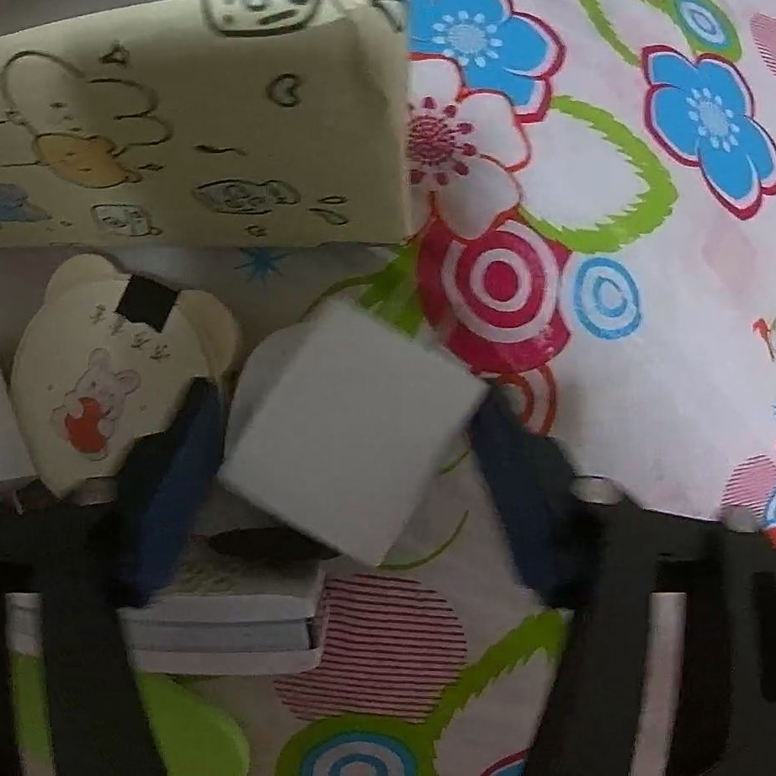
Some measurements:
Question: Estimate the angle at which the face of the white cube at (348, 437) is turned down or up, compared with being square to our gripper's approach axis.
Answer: up by 32 degrees

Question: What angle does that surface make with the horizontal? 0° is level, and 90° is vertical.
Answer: 4 degrees

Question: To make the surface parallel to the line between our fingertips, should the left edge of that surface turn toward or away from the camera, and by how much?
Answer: turn it away from the camera by 2 degrees

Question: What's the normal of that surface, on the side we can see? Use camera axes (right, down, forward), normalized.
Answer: x=0.13, y=-0.04, z=-0.99

